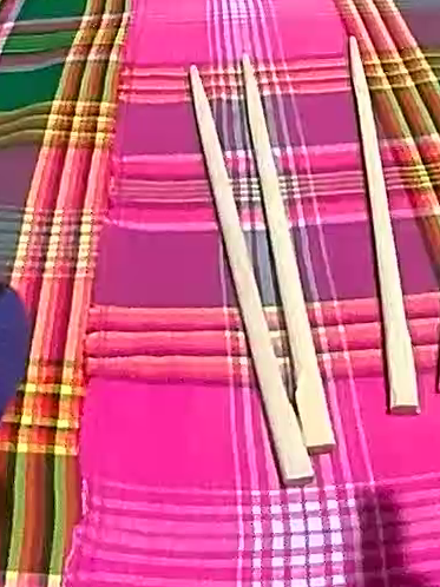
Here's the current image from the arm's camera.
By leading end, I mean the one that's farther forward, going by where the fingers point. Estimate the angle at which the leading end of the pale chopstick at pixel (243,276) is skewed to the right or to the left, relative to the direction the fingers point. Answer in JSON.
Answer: {"direction": "left", "degrees": 12}
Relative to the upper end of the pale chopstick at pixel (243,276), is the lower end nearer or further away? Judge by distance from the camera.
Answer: Nearer.
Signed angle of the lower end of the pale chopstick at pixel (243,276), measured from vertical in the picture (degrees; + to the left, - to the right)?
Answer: -14
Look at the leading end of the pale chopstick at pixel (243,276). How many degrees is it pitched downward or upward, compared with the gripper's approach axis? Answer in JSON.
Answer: {"direction": "up", "degrees": 17}
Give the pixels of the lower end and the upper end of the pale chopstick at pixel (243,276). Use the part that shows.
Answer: (298,484) and (192,66)
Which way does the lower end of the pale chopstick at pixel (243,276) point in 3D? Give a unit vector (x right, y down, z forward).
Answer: (0.15, 0.73, -0.67)
